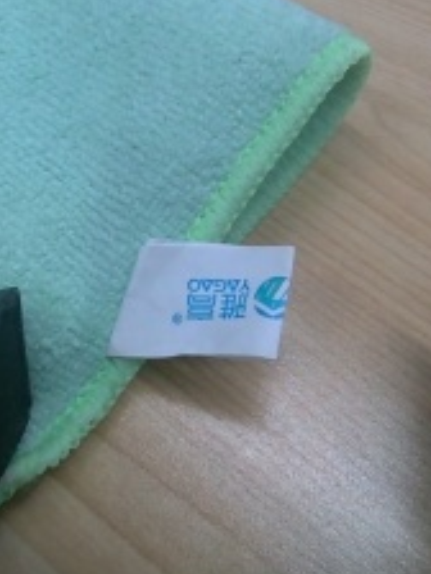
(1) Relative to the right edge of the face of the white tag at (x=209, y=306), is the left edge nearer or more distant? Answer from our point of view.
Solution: More distant.
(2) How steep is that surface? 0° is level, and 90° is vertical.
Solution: 18 degrees.
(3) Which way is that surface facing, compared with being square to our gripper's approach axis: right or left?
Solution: Left.
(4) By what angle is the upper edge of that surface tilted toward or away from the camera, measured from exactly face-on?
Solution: Away by 11 degrees.
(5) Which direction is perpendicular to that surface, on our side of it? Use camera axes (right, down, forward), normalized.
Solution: (-0.16, -0.21, -0.96)
